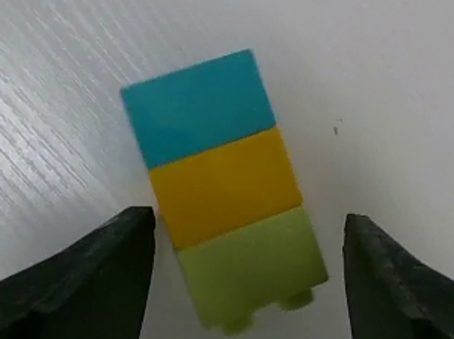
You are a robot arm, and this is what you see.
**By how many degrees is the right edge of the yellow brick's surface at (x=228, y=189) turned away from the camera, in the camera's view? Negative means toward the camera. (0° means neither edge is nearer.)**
7

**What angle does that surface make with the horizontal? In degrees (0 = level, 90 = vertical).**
2°.

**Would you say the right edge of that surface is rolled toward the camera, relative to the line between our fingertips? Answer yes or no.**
No.

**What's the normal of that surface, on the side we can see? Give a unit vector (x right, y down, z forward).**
x=0.11, y=-0.05, z=-0.99

